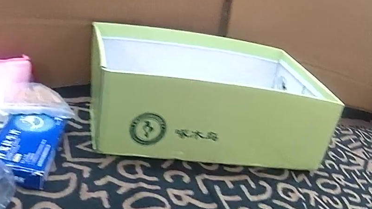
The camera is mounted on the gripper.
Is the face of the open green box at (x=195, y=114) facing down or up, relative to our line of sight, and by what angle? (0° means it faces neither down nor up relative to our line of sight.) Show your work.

Normal (right, down, forward): [0.25, 0.47, -0.85]
Result: 31° down

